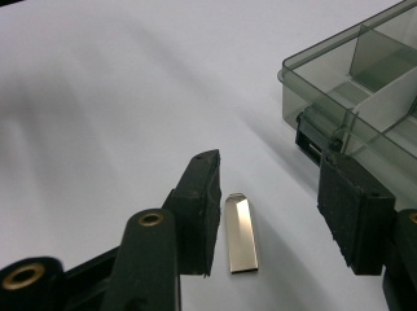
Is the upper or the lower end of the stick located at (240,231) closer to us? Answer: The lower end.
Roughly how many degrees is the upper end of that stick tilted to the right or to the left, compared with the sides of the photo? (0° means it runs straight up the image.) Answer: To the left by 10 deg.
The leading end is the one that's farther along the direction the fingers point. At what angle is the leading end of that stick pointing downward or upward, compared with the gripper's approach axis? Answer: Upward by 37 deg.
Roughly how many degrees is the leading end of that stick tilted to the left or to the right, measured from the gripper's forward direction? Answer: To the left by 13 deg.
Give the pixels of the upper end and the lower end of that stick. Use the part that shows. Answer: (233,193) and (246,271)
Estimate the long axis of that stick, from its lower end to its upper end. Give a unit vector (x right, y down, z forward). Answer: [-0.10, -0.81, 0.58]
